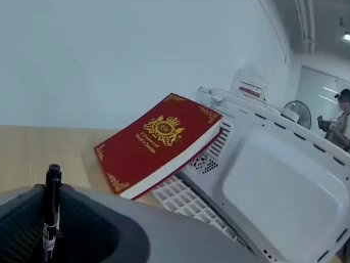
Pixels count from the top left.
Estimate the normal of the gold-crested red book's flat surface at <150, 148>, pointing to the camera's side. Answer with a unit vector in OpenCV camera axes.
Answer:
[-0.18, -0.66, -0.73]
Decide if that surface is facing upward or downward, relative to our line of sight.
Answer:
Upward
